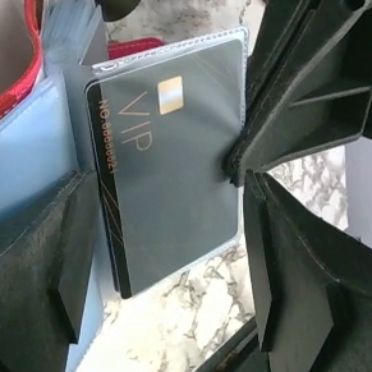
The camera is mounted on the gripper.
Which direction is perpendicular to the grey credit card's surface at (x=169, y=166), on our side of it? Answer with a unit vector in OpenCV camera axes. [0.59, 0.46, -0.66]
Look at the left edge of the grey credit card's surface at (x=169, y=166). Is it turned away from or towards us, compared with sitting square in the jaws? Towards us
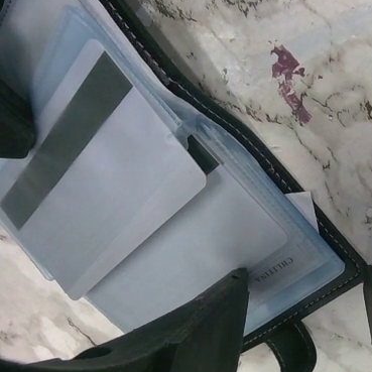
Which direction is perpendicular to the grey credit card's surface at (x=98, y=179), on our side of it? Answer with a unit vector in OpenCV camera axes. [-0.53, 0.29, -0.80]
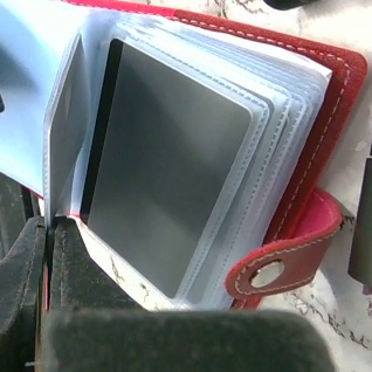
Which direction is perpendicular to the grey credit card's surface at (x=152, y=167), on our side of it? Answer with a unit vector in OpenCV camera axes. [-0.56, 0.21, -0.80]
